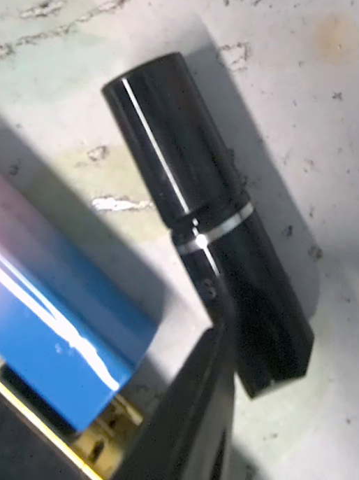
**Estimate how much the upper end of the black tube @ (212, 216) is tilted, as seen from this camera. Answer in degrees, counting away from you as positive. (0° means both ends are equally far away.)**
-12

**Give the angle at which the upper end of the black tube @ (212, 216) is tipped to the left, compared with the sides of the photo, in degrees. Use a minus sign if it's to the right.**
25

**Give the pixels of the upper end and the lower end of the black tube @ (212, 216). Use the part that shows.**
(141, 65) and (291, 383)

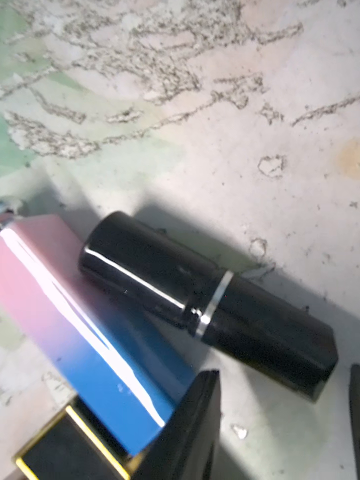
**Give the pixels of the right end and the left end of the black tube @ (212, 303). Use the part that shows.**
(332, 373) and (91, 233)

